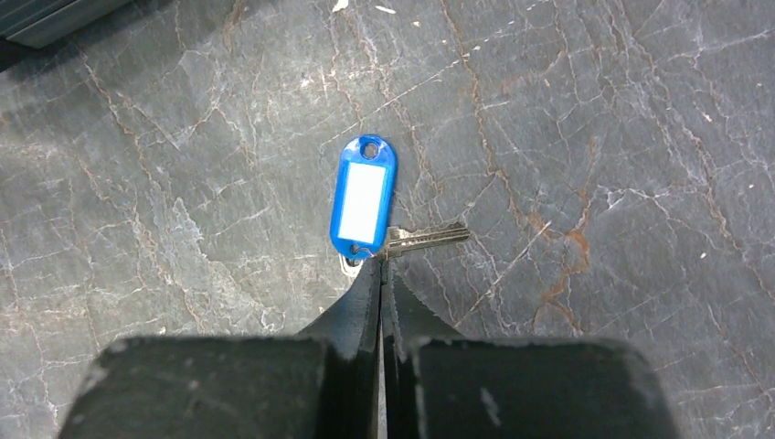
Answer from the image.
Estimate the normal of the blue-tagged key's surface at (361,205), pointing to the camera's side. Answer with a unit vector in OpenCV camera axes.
x=-0.11, y=0.06, z=-0.99

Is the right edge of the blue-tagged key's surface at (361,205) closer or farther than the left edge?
closer

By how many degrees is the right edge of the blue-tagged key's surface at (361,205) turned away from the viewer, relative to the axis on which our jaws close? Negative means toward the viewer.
-7

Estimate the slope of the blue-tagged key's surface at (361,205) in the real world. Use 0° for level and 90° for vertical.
2 deg

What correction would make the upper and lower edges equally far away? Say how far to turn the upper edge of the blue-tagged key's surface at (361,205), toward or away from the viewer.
turn it 1 deg away from the viewer

